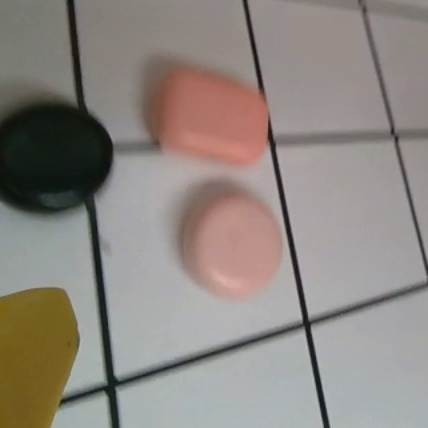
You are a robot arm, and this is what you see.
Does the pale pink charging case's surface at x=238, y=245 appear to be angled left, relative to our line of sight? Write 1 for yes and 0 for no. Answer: 0
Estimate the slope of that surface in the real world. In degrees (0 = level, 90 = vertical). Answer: 3 degrees.
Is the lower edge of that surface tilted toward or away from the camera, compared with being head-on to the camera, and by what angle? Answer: 11 degrees toward the camera.
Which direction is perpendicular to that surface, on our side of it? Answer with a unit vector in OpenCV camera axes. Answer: x=0.44, y=-0.21, z=-0.87
